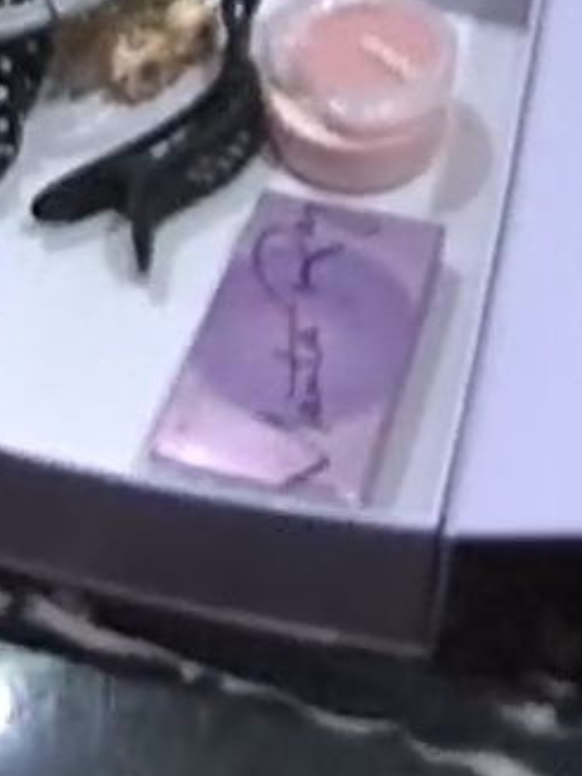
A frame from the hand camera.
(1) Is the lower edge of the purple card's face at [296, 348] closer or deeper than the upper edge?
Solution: Closer
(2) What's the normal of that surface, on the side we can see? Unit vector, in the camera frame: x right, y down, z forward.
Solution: (-0.03, -0.57, -0.82)
